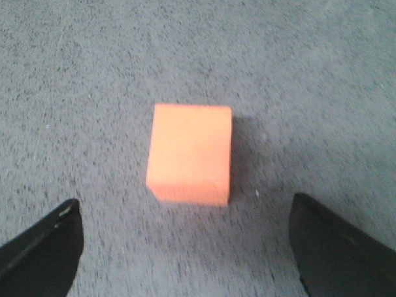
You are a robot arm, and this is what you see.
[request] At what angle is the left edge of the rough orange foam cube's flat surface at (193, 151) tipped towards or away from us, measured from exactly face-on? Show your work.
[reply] Normal (right, down, forward): [-0.03, -0.33, -0.94]
Result: 3 degrees away
